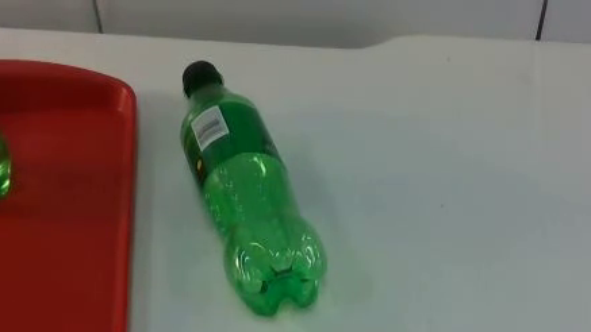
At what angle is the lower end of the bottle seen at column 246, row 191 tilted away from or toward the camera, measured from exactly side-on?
Toward the camera by 43°.
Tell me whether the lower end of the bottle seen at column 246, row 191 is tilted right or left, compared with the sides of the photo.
Right.
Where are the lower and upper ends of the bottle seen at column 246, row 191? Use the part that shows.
column 296, row 310 and column 193, row 63
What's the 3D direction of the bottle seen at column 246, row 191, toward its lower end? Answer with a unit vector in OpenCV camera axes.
[0.32, 0.67, -0.67]
